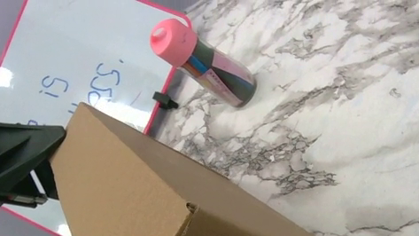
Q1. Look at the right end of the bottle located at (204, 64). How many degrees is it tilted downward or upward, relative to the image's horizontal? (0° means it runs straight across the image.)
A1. Down by 36°

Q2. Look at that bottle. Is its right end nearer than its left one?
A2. No

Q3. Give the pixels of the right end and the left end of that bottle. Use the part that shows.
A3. (251, 98) and (154, 28)

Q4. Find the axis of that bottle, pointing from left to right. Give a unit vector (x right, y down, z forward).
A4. x=0.75, y=0.47, z=0.47

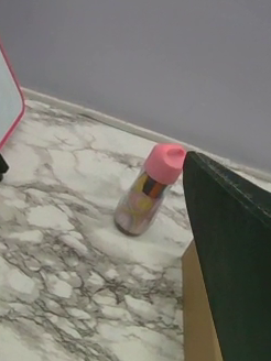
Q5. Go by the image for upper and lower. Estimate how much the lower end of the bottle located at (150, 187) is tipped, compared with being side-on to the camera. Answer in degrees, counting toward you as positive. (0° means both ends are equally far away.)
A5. -35

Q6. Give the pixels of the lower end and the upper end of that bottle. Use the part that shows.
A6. (122, 232) and (176, 143)

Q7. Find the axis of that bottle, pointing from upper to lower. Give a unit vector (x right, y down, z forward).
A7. x=-0.42, y=0.71, z=0.56

